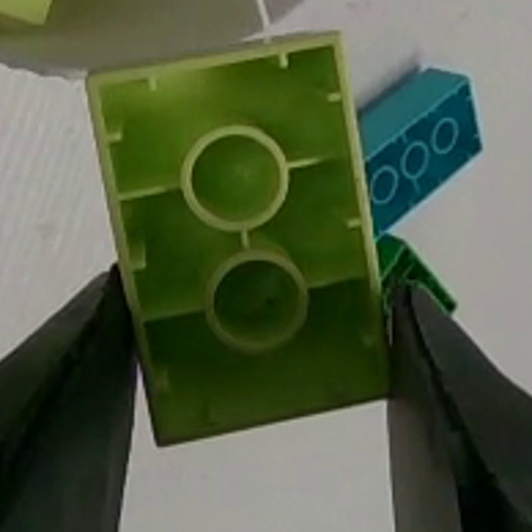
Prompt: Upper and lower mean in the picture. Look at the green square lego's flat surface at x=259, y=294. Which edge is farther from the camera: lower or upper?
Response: the lower edge

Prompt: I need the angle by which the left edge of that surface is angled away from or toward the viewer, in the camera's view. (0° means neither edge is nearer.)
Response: 4° toward the viewer

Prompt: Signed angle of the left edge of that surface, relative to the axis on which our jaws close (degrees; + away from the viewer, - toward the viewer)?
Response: -6

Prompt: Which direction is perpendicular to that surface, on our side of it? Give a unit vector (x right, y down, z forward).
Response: x=0.07, y=0.17, z=-0.98

